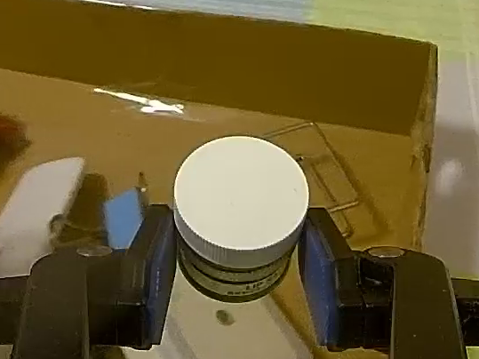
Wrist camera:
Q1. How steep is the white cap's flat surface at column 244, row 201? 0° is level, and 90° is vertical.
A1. 3 degrees

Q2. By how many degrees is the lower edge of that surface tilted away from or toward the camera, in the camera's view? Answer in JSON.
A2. {"direction": "toward", "degrees": 34}

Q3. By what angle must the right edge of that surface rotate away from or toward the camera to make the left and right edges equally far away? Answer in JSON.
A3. {"turn": "toward", "degrees": 1}

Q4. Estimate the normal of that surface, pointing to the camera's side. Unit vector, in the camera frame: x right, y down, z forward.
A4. [0.01, -0.59, -0.81]

